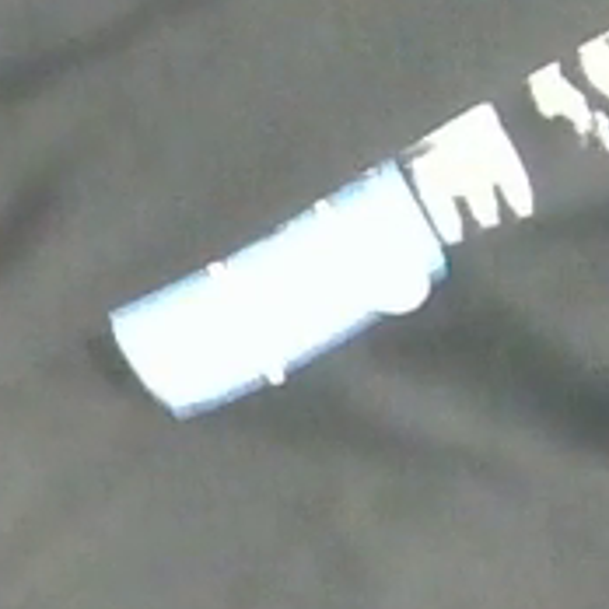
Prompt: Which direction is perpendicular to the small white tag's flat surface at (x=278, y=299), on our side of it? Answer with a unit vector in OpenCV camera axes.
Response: [0.19, 0.25, -0.95]

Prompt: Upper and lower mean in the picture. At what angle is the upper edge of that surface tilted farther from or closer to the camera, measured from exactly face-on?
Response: 14° closer to the camera

